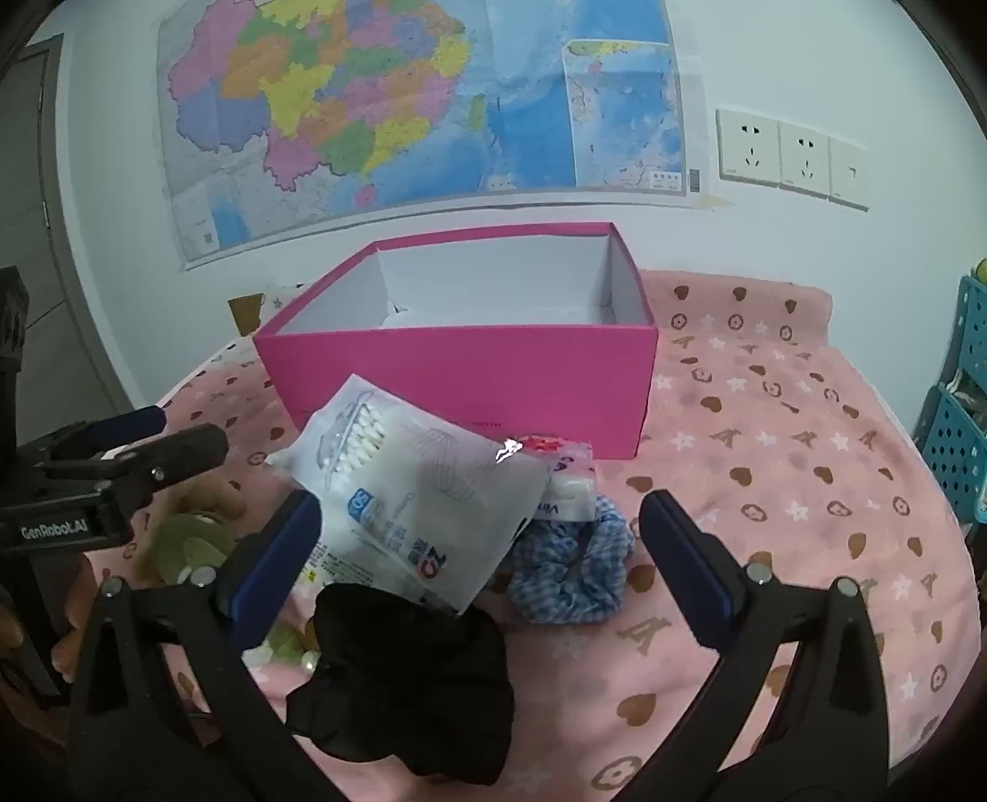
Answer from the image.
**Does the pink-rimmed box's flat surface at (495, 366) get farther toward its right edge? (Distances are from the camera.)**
No.

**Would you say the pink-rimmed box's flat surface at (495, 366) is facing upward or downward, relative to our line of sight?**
Down.

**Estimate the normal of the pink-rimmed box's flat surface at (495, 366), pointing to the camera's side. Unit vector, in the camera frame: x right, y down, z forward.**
(-0.18, 0.63, -0.75)

